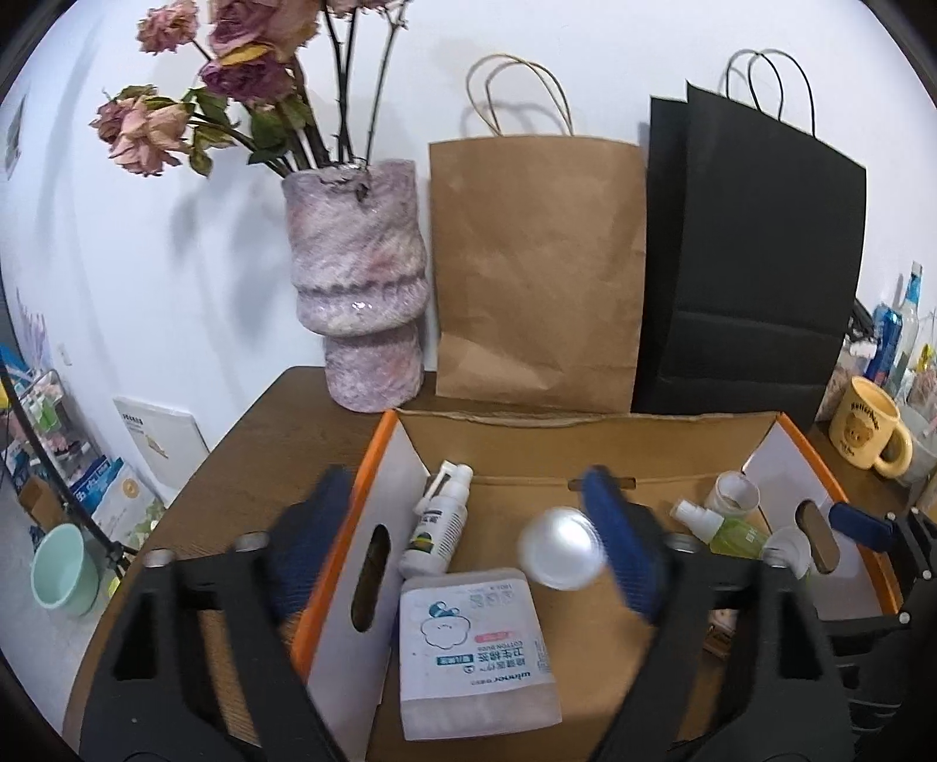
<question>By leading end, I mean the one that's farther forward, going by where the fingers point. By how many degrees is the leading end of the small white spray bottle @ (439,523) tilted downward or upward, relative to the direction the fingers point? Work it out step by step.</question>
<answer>Ends: upper (459,462); lower (419,583)
Axis, lower to upper (right, down, forward): [0.19, -0.48, 0.86]
Fingers: [-0.02, -0.29, 0.96]
Result: 13° up.</answer>
